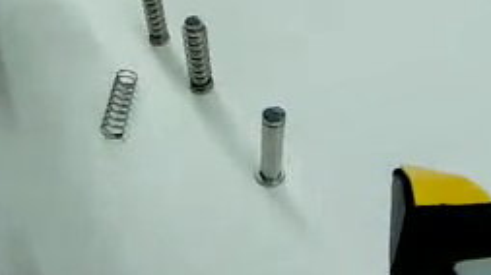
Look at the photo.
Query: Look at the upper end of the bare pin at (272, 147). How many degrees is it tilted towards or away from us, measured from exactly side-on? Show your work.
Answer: Ends: upper (273, 107); lower (270, 186)
Axis, lower to upper (right, down, forward): (-0.03, -0.57, -0.82)
Result: towards us by 57 deg
